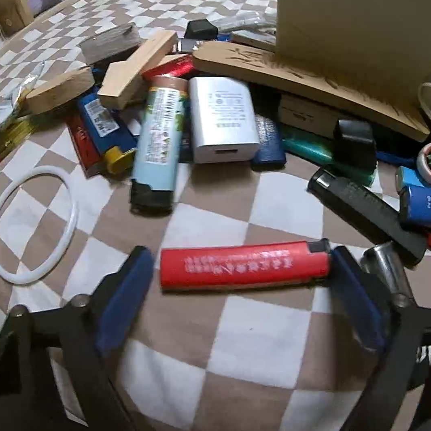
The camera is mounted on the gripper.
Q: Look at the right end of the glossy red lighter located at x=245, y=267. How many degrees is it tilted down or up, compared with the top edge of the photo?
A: 3 degrees up
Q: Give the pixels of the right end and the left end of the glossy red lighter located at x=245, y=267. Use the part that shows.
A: x=331, y=259 and x=159, y=268
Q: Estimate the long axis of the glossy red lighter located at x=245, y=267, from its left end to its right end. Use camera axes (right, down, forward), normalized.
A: [1.00, -0.02, -0.02]
